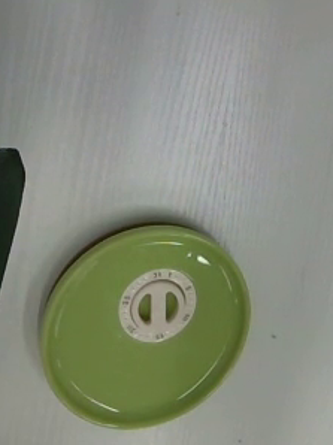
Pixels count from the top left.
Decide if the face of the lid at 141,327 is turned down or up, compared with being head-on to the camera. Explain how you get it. Normal (right, down, forward): (0.30, 0.40, -0.87)
Result: Down.
